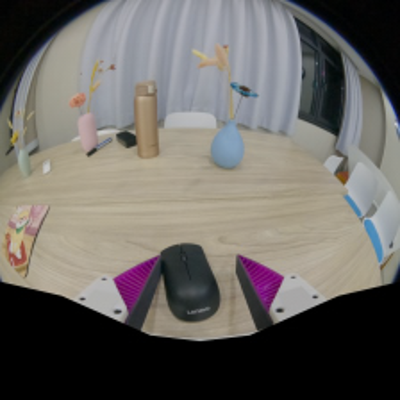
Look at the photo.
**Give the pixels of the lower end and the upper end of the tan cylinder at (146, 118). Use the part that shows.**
(149, 157) and (145, 81)

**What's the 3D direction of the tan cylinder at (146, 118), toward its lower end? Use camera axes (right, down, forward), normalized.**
[-0.07, 0.75, 0.66]

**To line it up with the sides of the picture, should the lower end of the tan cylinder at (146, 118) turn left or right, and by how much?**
turn it 3 degrees left

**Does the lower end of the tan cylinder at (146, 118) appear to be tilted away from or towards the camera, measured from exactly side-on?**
away from the camera

